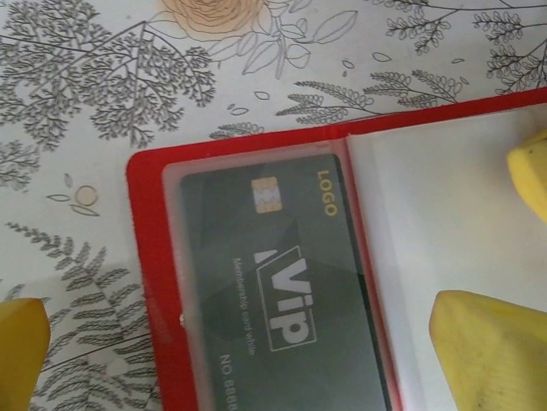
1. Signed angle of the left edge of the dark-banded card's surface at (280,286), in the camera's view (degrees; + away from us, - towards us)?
-8
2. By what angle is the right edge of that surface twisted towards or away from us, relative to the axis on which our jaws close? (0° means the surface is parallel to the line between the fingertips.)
1° away from us
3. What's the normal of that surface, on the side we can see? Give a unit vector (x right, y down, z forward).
x=0.11, y=-0.07, z=-0.99
